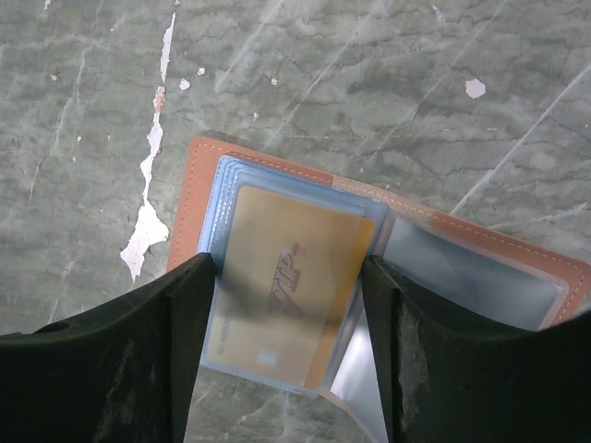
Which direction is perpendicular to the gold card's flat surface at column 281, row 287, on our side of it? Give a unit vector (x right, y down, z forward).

[-0.14, 0.23, -0.96]

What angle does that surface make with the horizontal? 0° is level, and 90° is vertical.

5 deg.

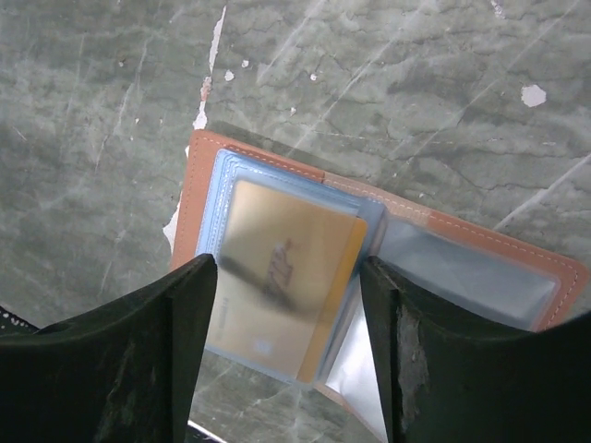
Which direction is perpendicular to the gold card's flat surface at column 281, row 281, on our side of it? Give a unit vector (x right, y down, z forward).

[-0.28, 0.29, -0.91]

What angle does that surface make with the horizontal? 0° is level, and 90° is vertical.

2 deg.

